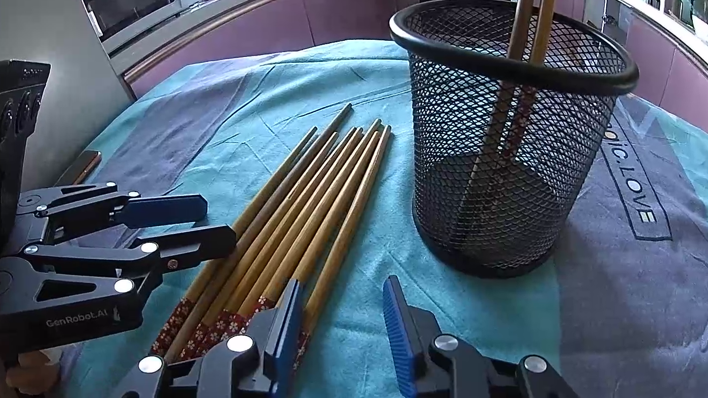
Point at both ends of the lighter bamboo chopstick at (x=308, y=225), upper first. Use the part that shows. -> (x=374, y=133) and (x=245, y=317)
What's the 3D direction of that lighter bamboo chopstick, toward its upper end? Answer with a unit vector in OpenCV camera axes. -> [0.44, -0.69, 0.57]
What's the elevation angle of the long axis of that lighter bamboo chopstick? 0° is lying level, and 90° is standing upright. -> 1 degree
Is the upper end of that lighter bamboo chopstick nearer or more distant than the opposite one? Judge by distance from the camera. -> more distant
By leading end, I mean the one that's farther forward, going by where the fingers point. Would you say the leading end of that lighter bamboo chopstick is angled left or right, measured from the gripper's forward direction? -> right
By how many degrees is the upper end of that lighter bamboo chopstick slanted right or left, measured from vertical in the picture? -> right by 35 degrees
